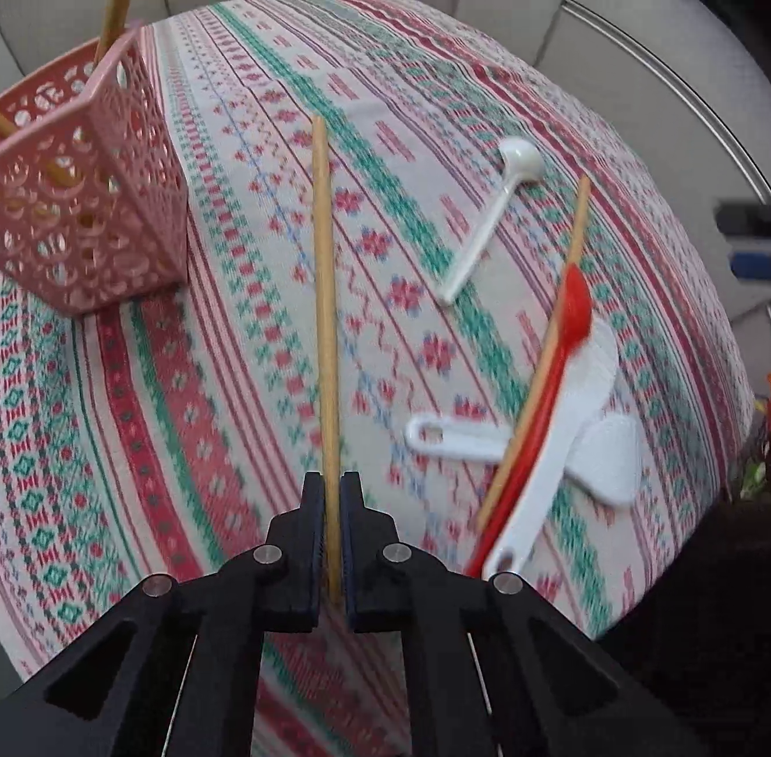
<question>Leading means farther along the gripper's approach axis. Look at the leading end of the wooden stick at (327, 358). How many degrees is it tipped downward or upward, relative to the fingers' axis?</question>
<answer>up by 62°</answer>
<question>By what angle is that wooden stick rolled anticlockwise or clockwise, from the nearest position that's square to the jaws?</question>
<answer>anticlockwise by 3°</answer>
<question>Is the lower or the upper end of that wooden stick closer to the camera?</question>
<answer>lower</answer>
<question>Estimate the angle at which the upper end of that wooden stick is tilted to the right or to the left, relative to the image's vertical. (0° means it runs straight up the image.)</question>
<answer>left by 2°</answer>
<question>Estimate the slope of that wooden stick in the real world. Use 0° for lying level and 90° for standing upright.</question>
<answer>1°</answer>
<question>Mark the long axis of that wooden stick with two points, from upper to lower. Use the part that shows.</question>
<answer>(320, 116) and (336, 602)</answer>
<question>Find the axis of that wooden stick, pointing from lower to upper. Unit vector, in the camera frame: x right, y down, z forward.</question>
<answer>(-0.07, -0.96, 0.26)</answer>
